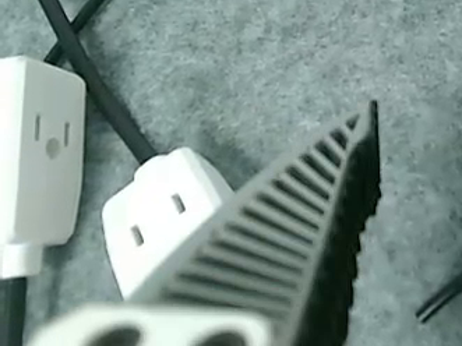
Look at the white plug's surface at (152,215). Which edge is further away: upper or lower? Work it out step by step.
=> Normal (right, down, forward): [-0.52, -0.40, -0.75]
Result: Upper.
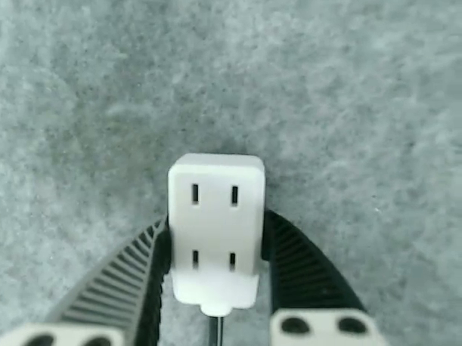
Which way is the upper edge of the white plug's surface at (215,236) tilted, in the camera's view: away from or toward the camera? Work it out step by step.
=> Normal (right, down, forward): [-0.09, 0.31, -0.95]
Result: Toward.
